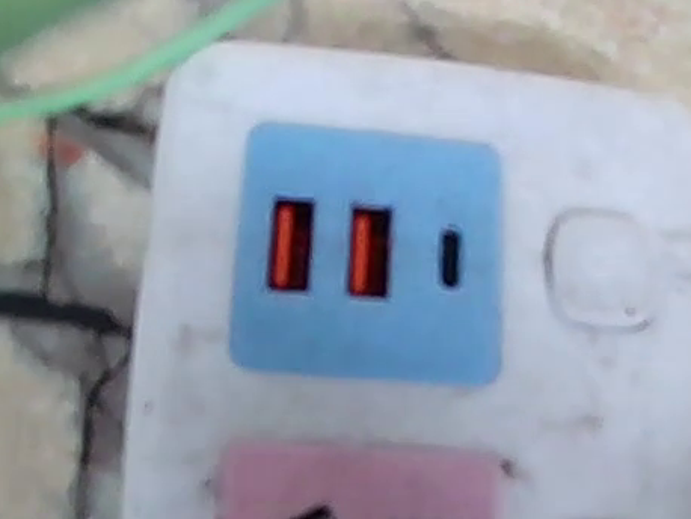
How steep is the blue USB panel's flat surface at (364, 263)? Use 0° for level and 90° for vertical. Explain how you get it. Normal (right, down, forward): (0.10, -0.32, -0.94)
Up: (0.11, -0.34, -0.93)
Result: 1°
